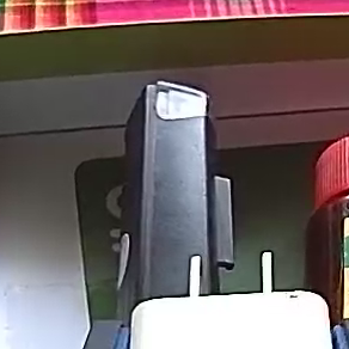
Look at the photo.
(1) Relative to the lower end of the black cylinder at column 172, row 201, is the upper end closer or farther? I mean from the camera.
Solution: farther
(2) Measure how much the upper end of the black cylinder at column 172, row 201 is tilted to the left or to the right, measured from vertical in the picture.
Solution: 0°
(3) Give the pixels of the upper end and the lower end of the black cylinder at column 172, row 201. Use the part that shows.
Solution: column 173, row 83 and column 172, row 320
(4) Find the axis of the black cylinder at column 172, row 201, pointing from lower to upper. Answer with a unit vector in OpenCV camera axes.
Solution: (0.00, -0.78, 0.62)
